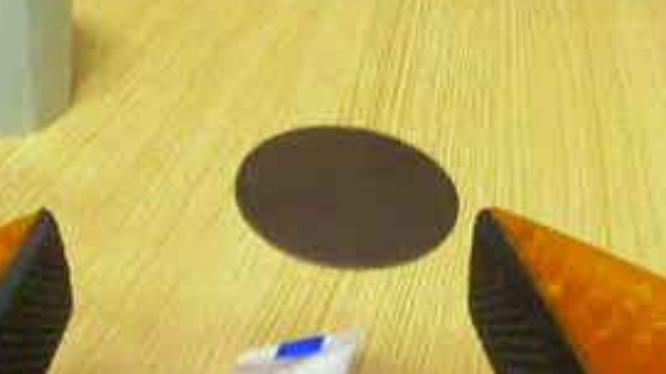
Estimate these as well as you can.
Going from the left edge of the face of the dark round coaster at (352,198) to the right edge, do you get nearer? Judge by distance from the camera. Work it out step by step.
Normal (right, down, forward): [0.16, -0.67, -0.72]
Result: no
